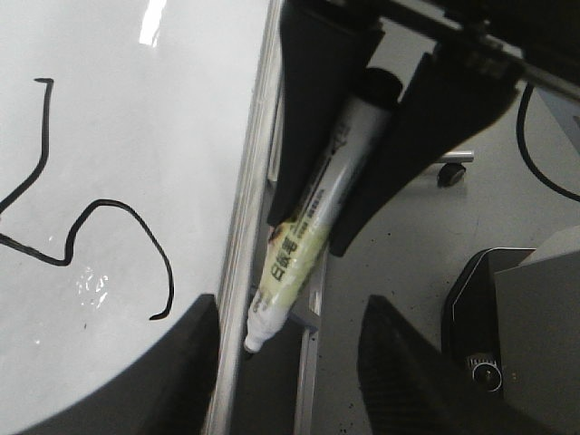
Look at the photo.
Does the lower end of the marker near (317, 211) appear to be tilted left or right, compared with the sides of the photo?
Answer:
left
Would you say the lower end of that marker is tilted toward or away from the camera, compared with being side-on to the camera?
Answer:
away
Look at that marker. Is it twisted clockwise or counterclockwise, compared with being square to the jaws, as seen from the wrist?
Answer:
clockwise
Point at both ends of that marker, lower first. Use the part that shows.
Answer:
(250, 352) and (386, 71)
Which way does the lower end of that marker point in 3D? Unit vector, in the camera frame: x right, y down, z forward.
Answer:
(-0.33, 0.75, 0.58)
